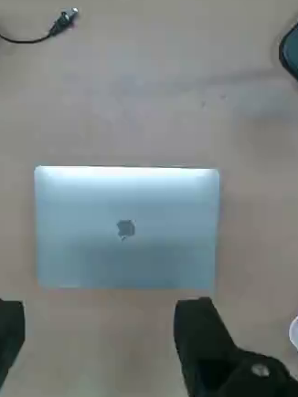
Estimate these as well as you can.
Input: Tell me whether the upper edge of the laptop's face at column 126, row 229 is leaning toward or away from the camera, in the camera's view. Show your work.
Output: Normal (right, down, forward): (0.03, 0.20, -0.98)
Result: toward the camera
